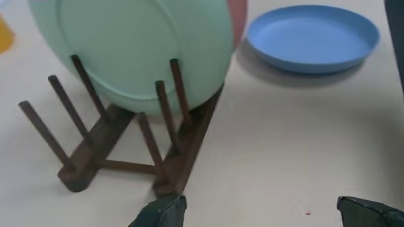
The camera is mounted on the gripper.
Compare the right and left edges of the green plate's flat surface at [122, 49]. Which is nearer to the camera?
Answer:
Right
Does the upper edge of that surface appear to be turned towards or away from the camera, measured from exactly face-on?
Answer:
Towards
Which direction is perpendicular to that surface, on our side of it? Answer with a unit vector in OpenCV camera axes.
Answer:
x=-0.24, y=0.60, z=-0.77
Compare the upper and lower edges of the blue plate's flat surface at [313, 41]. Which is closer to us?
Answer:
Lower
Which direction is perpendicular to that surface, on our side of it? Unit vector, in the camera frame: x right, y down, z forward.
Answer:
x=-0.15, y=-0.75, z=-0.64
